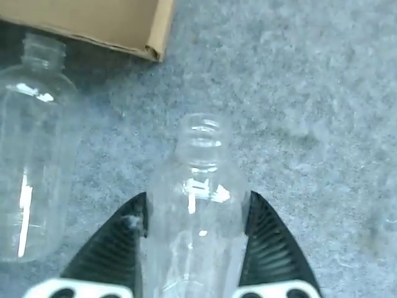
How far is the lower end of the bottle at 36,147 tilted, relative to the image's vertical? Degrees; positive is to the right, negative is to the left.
-1
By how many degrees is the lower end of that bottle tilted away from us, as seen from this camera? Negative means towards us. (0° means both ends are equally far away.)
13
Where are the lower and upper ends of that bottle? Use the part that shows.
35,260 and 38,35
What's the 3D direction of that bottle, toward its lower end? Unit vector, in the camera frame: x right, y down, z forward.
x=-0.11, y=0.98, z=0.17
